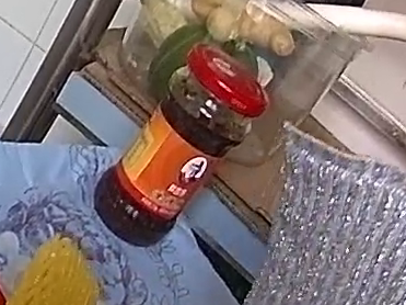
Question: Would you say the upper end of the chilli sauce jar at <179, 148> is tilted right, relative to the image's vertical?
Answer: Yep.

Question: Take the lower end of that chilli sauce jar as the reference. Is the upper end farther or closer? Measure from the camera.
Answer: Closer.

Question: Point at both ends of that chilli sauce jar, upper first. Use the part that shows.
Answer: <238, 59> and <114, 234>

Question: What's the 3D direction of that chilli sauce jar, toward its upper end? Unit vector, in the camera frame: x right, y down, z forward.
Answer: x=0.57, y=-0.74, z=-0.35

